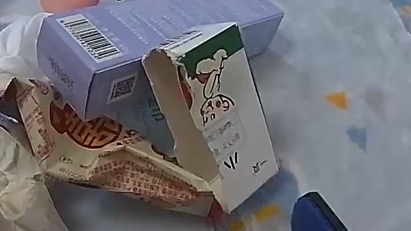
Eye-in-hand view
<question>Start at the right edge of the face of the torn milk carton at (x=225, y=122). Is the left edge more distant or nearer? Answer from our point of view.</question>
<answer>nearer</answer>
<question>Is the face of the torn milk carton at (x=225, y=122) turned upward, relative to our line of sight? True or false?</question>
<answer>false</answer>
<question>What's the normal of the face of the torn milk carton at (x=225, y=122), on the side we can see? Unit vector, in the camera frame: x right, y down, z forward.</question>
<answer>x=0.64, y=0.13, z=-0.76</answer>
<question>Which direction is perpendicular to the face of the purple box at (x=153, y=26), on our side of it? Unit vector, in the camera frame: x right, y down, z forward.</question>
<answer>x=0.34, y=-0.68, z=-0.65</answer>
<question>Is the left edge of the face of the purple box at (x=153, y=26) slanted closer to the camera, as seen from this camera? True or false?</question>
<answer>true</answer>
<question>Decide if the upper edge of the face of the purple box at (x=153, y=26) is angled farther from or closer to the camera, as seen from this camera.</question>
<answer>farther</answer>
